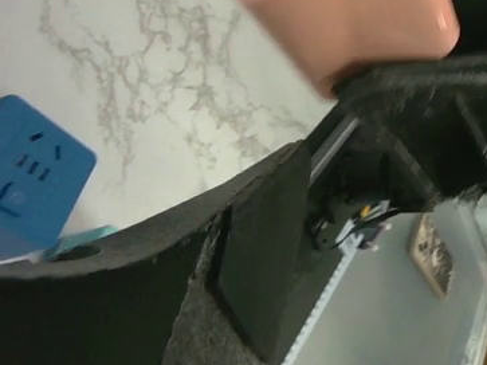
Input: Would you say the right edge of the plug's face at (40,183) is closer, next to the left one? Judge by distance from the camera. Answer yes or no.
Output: no
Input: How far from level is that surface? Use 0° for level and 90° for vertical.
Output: 15°
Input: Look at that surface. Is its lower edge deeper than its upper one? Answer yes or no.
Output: no
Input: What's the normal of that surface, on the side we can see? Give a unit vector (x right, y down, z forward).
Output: (0.82, -0.20, -0.54)
